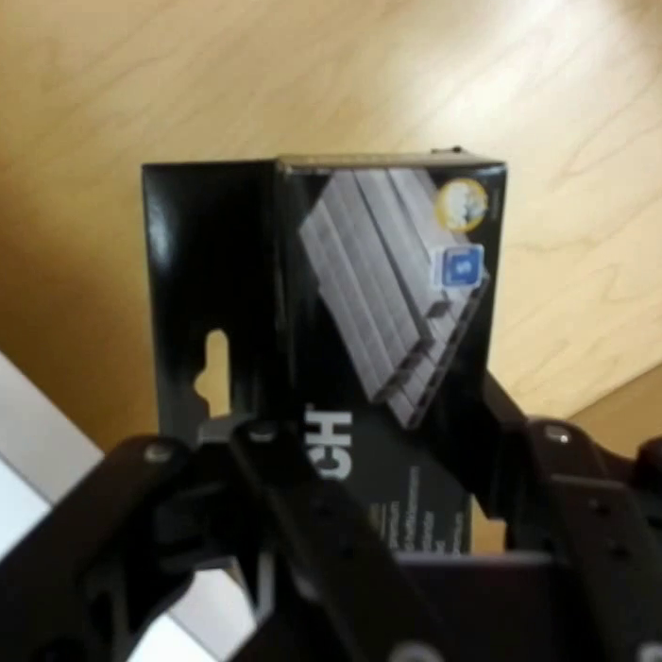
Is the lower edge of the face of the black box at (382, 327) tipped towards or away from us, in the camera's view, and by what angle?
21° away from us
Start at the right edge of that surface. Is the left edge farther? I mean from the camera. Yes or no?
no
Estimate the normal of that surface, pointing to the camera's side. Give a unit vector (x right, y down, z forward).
(0.14, 0.35, -0.92)
